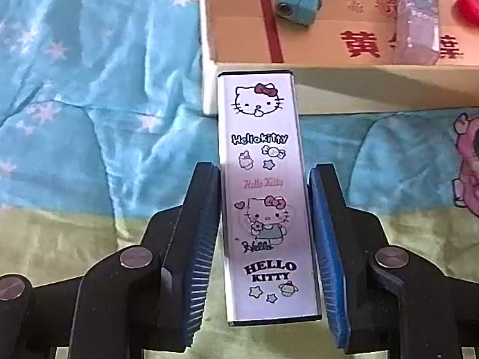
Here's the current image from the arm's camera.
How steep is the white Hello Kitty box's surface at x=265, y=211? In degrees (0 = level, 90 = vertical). 13°
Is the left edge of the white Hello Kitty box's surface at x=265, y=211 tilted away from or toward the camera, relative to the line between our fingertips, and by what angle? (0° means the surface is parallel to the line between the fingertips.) 0°
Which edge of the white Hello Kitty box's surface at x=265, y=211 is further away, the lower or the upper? upper
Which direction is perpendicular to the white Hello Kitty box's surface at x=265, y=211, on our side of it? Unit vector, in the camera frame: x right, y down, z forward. x=-0.04, y=-0.30, z=-0.95
